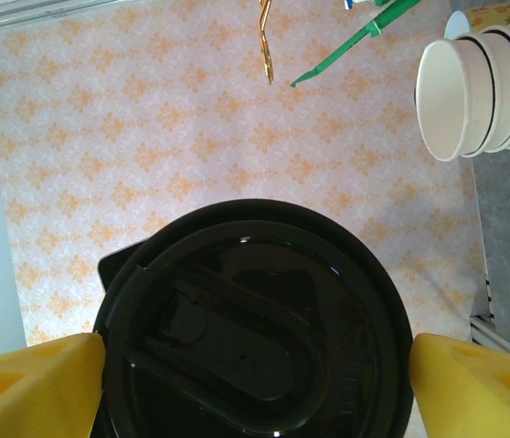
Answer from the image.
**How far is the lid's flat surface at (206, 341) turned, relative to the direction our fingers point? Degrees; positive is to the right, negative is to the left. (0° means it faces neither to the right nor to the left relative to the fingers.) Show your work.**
Normal (right, down, forward): (-0.10, -0.16, -0.98)
Fingers: (0.01, -0.44, 0.90)
Result: -7

